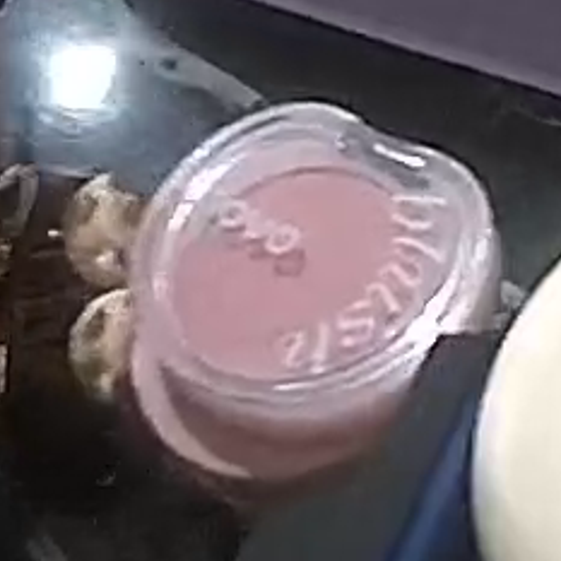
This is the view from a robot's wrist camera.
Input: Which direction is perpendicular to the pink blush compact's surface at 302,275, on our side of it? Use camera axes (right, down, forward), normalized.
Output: x=-0.37, y=-0.54, z=-0.75
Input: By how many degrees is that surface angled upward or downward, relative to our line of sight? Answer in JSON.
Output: {"direction": "up", "degrees": 36}
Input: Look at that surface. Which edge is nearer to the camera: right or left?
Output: The right edge
